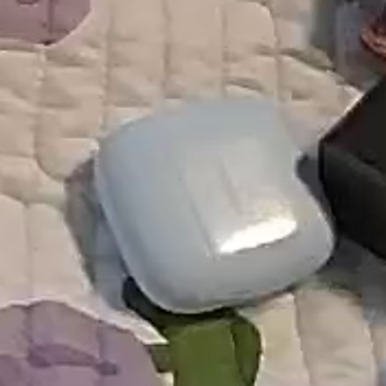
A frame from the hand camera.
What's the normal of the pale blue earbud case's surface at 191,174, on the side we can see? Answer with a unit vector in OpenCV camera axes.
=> [0.07, -0.48, -0.88]
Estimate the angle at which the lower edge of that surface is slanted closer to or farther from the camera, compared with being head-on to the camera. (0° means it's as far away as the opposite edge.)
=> 29 degrees closer to the camera.
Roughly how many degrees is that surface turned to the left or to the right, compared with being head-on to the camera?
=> 5 degrees to the right.
